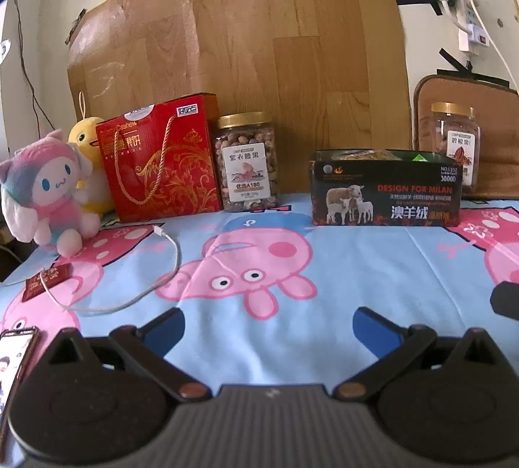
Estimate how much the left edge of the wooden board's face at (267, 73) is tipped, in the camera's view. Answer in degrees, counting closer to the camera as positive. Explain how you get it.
Normal (right, down, forward): (-0.10, 0.46, -0.88)
Result: -5

